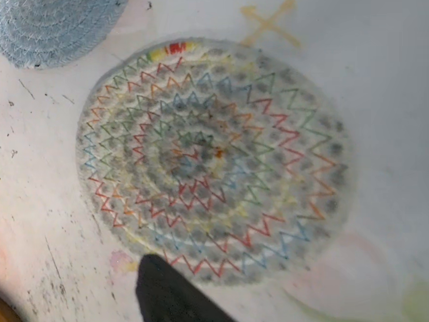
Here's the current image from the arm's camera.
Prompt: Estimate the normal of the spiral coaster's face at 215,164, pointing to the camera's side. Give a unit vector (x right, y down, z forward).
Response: x=-0.11, y=0.00, z=-0.99

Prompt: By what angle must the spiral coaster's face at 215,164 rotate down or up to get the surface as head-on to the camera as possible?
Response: 0 deg

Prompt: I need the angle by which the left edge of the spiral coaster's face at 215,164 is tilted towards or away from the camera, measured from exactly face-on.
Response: 6 deg away

